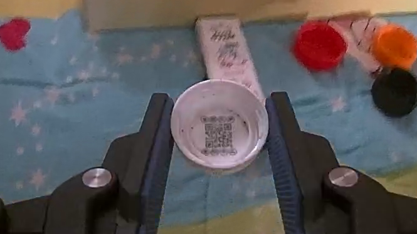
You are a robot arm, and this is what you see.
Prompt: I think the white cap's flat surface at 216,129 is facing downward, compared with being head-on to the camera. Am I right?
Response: No

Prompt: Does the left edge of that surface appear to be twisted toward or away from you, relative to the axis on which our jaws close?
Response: Toward

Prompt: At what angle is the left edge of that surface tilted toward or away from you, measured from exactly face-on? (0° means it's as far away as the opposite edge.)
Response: 13 degrees toward

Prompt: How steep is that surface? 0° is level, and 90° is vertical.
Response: 9 degrees

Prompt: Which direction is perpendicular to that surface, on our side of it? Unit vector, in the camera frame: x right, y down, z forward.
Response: x=0.19, y=-0.32, z=-0.93

